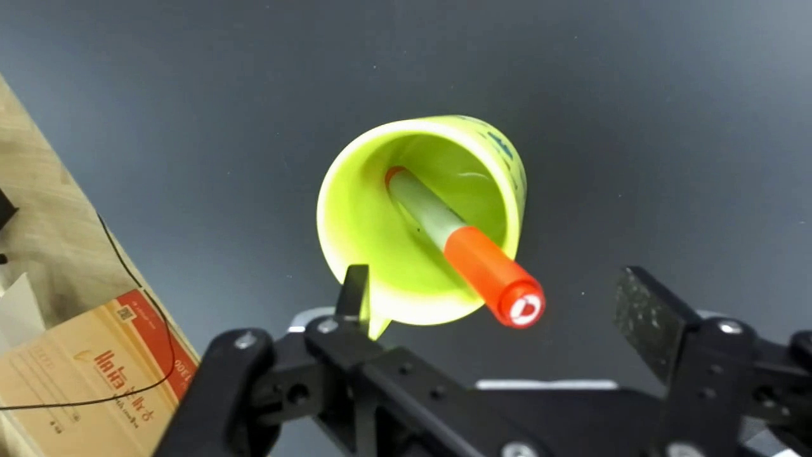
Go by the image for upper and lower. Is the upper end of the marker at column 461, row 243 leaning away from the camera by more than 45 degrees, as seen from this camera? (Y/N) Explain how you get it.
Ends: upper column 389, row 169; lower column 537, row 320
Axis, lower to upper (right, down, forward): [-0.33, -0.41, 0.85]
Result: Y
